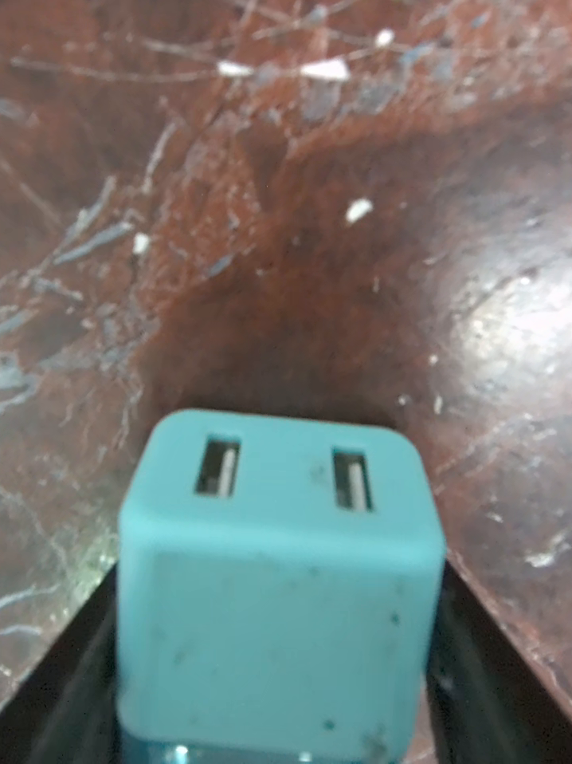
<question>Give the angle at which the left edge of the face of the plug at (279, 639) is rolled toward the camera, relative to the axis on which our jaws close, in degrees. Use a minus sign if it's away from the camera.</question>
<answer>-1</answer>
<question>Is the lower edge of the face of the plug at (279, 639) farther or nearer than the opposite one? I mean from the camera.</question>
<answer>farther</answer>
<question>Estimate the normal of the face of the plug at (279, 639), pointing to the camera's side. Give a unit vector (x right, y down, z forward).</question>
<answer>[0.00, 0.39, -0.92]</answer>
